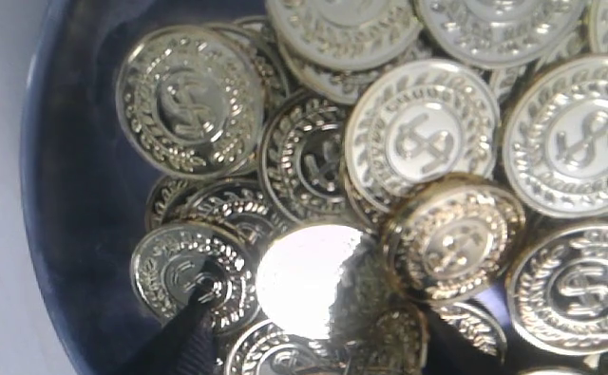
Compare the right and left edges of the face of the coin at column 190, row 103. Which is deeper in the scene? left
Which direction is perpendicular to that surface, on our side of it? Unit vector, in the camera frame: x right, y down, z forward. x=-0.10, y=0.23, z=-0.97
